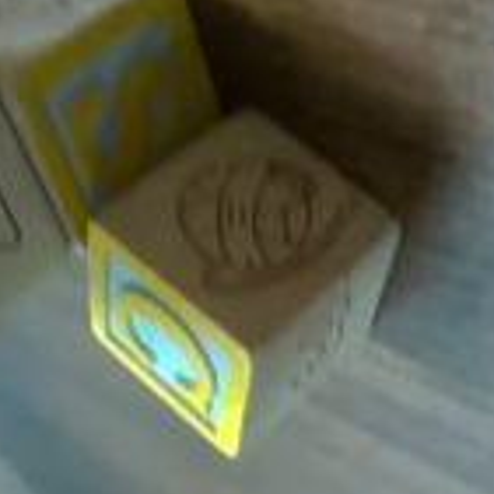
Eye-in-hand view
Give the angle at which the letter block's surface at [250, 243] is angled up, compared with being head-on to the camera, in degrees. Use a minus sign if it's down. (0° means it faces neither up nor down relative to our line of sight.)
37
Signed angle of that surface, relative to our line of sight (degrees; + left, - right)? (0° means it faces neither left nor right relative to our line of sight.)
0
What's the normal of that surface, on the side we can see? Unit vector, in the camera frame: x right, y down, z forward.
(0.00, -0.61, -0.80)
